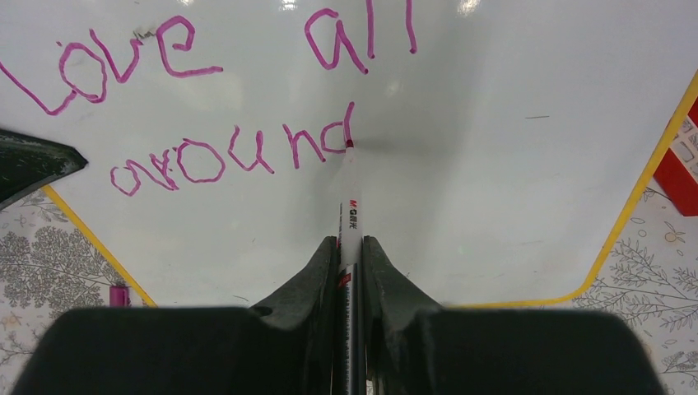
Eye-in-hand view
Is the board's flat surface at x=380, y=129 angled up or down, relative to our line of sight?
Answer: down
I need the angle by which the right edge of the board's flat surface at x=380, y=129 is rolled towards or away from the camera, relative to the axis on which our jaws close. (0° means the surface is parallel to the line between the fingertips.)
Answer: 2 degrees towards
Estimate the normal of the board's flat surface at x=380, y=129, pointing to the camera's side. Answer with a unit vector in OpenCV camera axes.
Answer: (-0.04, 0.66, -0.75)
